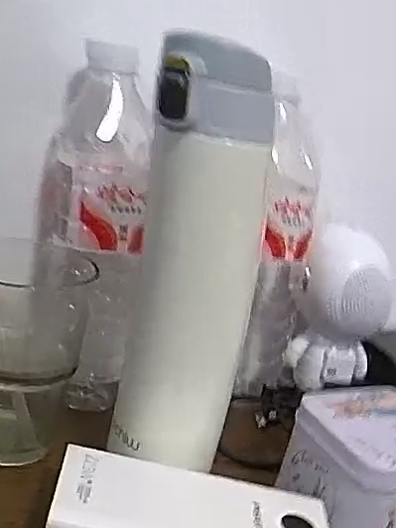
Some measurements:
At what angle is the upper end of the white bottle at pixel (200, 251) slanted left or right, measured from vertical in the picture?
7 degrees right.
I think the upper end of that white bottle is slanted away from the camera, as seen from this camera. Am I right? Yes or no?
No.
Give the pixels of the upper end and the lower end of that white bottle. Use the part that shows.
(214, 36) and (159, 464)
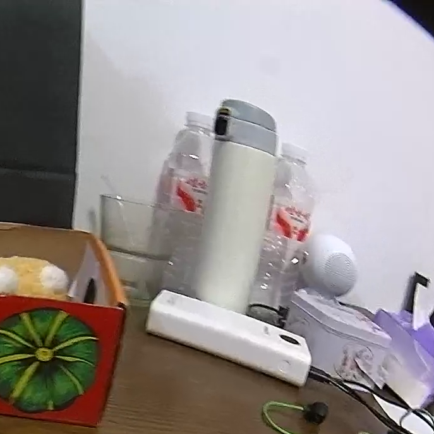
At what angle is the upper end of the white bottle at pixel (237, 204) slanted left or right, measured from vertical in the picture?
8 degrees right.
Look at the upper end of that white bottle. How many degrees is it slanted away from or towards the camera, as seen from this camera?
2 degrees towards the camera.
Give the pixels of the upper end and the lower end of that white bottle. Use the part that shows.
(247, 102) and (219, 306)
